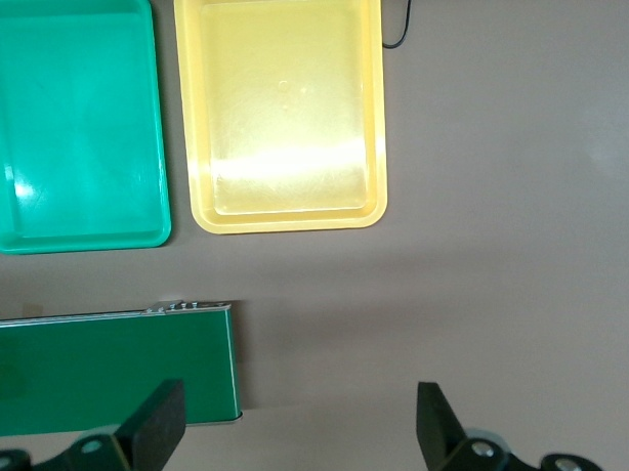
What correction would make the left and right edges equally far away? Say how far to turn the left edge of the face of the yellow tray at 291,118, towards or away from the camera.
turn it 5° towards the camera
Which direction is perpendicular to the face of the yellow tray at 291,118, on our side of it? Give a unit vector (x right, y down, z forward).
(-0.03, 0.09, -1.00)
